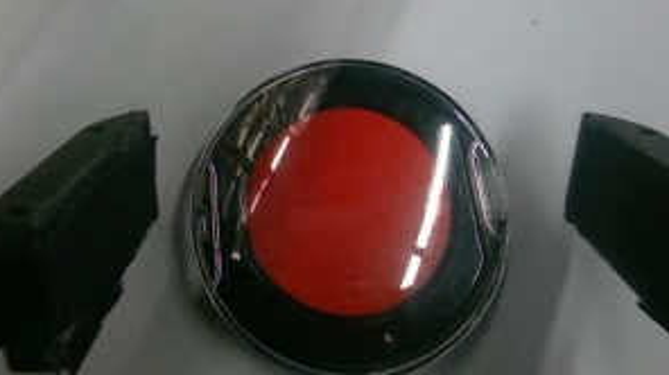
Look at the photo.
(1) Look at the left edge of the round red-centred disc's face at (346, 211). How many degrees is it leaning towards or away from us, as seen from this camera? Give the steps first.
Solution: Normal (right, down, forward): [0.05, -0.17, -0.98]
Result: 4 degrees towards us.
